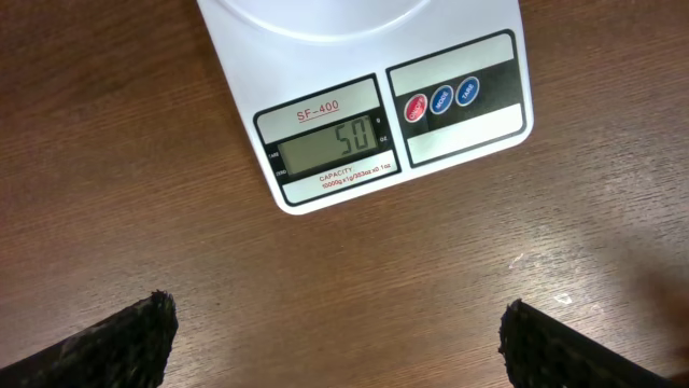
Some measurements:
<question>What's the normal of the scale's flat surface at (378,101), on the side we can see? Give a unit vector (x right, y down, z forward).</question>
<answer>(0.06, 0.31, -0.95)</answer>
